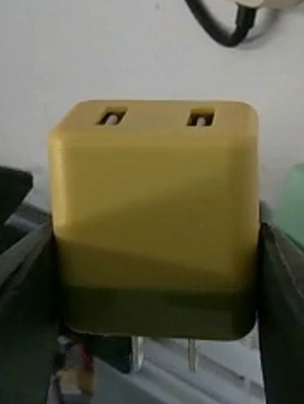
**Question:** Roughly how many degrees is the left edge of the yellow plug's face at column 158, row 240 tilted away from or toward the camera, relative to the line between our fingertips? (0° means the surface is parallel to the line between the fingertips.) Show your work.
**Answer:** Normal (right, down, forward): x=-0.15, y=0.39, z=-0.91
Line between the fingertips: x=1.00, y=0.00, z=-0.06
Result: Away by 6 degrees.

